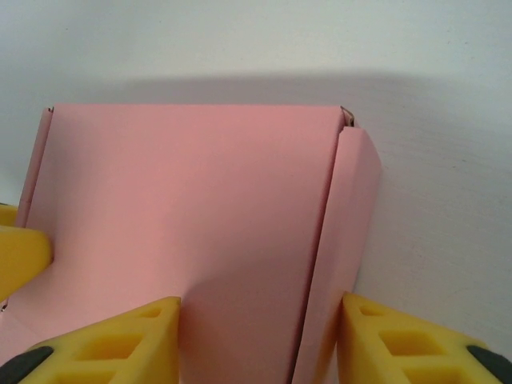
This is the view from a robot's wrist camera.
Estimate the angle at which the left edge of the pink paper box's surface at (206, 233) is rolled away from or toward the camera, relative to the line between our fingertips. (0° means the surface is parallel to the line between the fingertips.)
28° away

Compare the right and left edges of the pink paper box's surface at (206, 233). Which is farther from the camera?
left

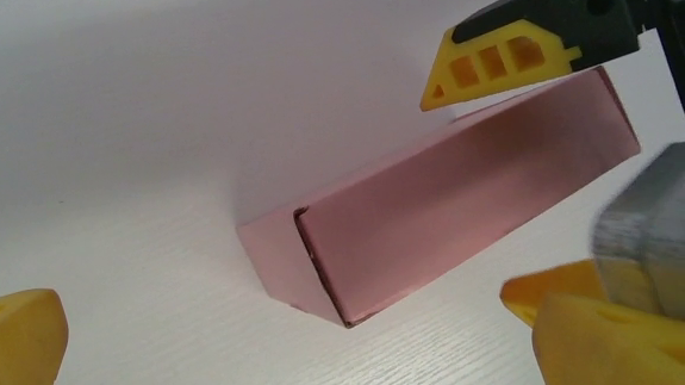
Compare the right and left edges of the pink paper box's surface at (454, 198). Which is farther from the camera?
right

